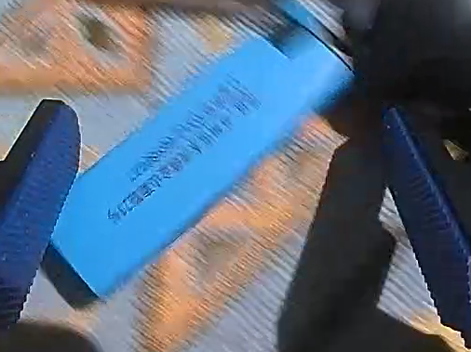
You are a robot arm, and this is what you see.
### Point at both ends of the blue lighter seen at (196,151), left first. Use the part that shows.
(63,261) and (326,33)

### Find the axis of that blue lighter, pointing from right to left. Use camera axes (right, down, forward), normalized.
x=-0.72, y=0.67, z=-0.18

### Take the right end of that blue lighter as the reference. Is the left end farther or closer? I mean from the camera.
Closer.

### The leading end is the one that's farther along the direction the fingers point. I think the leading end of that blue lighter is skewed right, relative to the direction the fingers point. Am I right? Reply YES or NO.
YES

